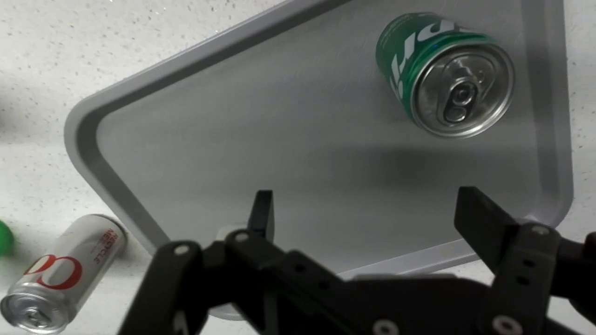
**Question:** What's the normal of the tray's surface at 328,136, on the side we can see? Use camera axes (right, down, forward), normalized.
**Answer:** x=-0.04, y=0.51, z=-0.86

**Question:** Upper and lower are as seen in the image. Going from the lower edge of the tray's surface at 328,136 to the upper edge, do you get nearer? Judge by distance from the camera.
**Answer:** Yes

